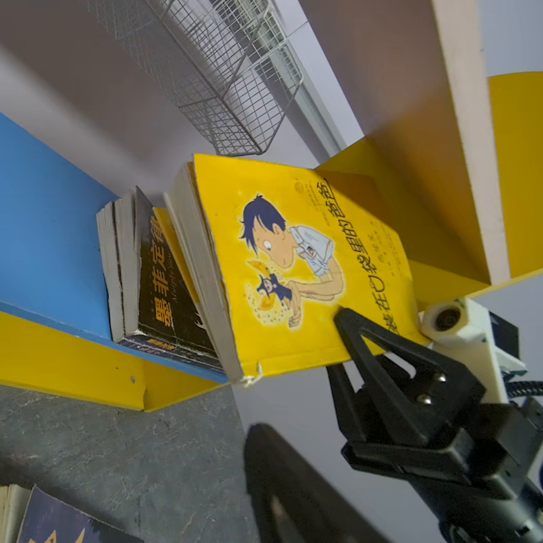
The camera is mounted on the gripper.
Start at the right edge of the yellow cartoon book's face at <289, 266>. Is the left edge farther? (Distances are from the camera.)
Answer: no
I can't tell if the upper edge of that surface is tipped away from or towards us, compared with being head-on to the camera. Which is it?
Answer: away
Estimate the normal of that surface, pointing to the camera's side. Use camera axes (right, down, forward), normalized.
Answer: x=0.70, y=-0.35, z=-0.62
